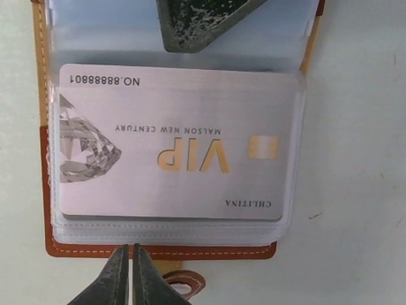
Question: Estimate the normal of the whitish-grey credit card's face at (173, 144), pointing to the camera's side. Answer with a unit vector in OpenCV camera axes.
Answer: [0.22, 0.07, -0.97]

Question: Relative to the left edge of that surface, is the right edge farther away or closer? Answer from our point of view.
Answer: Farther away

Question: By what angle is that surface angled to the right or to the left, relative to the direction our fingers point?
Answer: 3 degrees to the right

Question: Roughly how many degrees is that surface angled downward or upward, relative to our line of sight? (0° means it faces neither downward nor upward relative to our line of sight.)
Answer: 3 degrees downward

